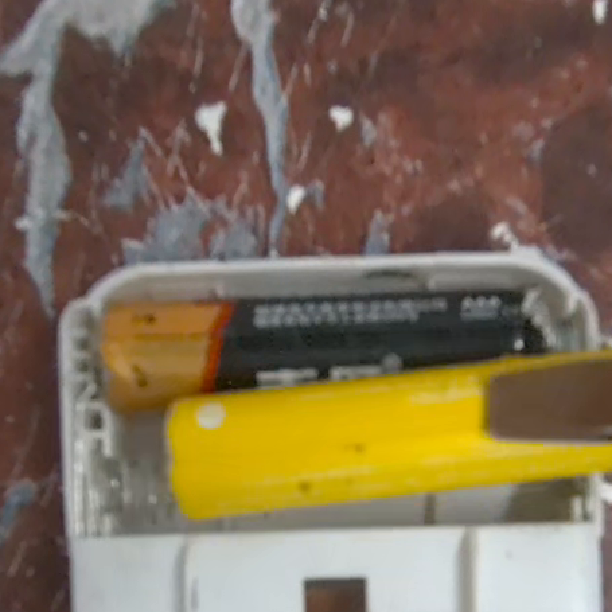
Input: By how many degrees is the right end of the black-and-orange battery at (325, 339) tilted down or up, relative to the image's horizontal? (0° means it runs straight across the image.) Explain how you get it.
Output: Ends: right (545, 319); left (103, 359)
Result: 5 deg up
